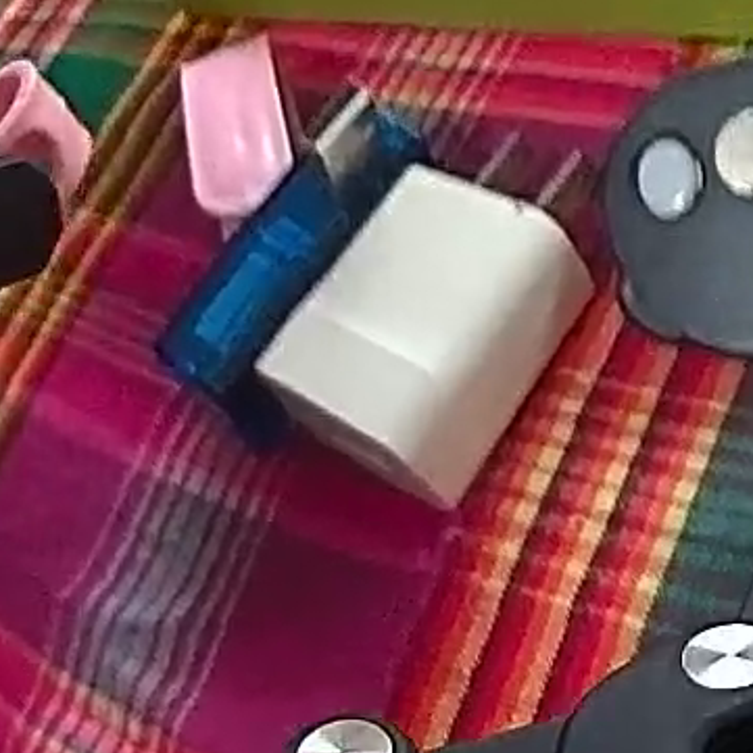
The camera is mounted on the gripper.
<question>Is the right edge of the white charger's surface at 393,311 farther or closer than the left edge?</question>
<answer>Closer.</answer>
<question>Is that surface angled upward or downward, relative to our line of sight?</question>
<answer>Up.</answer>
